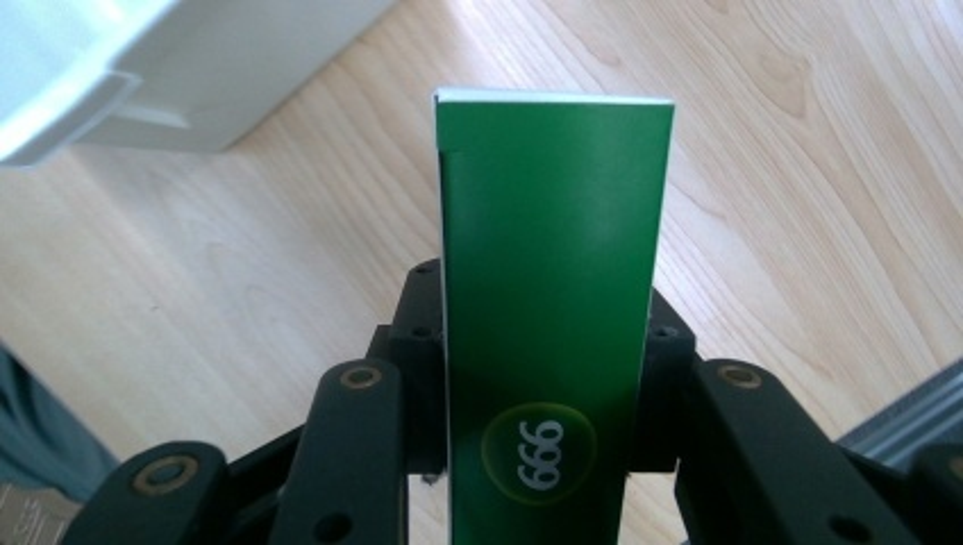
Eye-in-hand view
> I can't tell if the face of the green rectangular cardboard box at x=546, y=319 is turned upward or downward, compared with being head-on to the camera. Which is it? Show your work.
Normal (right, down, forward): [0.01, 0.32, -0.95]
Result: downward
